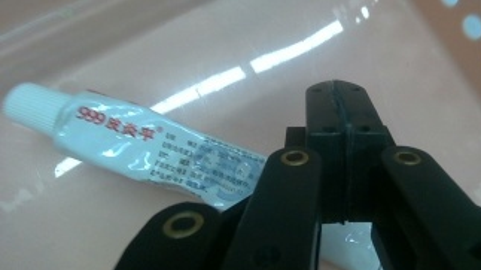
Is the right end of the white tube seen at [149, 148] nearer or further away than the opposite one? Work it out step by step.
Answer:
Ends: right [255, 186]; left [6, 98]
Axis, left to right (right, down, forward): [0.93, 0.35, -0.12]
Result: Nearer.
